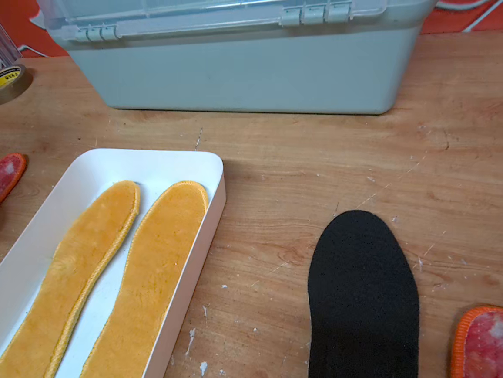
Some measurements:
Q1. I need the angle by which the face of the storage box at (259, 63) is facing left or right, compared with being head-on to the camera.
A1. left by 17 degrees

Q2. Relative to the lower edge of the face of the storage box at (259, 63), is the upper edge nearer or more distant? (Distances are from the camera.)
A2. nearer

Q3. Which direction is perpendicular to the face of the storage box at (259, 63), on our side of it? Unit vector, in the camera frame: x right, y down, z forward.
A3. x=-0.24, y=0.84, z=-0.49

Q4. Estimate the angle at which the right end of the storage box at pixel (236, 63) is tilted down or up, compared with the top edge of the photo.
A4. down by 2 degrees

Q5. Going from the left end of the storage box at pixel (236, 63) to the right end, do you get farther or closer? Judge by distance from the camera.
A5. closer

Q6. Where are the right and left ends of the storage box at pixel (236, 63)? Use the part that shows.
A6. (417, 68) and (52, 59)

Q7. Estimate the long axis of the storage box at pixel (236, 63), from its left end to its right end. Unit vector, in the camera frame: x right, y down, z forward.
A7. x=0.96, y=0.13, z=-0.26

